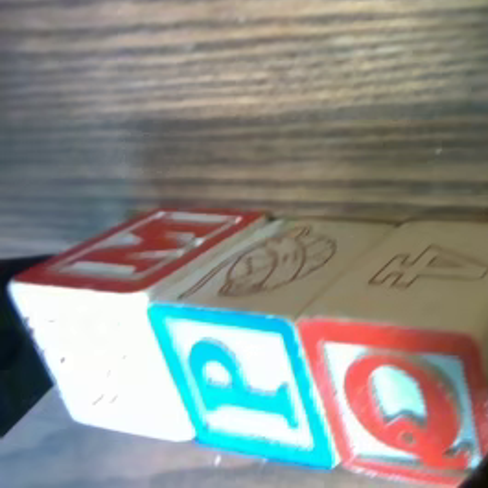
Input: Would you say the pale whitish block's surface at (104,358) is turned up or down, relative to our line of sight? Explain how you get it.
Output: Normal (right, down, forward): x=-0.66, y=0.42, z=-0.62
Result: Down.
